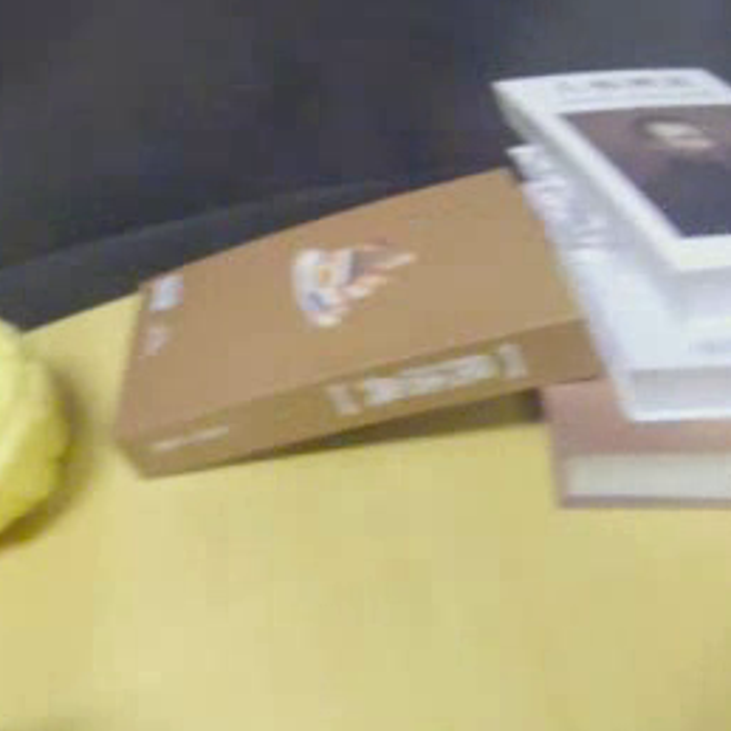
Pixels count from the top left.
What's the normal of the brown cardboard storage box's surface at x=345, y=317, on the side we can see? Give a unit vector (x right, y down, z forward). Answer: (-0.37, -0.71, -0.60)
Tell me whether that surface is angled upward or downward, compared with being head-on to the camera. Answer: upward
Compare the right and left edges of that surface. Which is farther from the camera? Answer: the left edge
